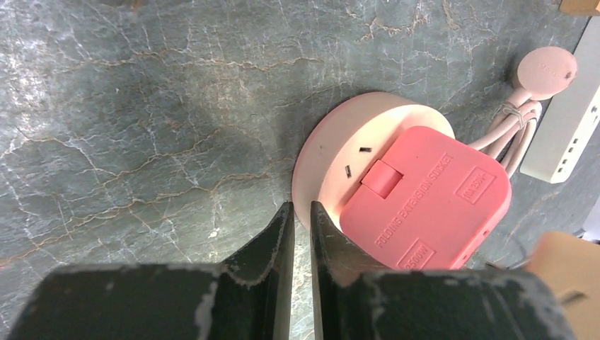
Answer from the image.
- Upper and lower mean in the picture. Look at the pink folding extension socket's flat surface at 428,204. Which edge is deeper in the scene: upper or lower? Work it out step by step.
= Normal (right, down, forward): [-0.43, -0.37, -0.82]
Result: Upper
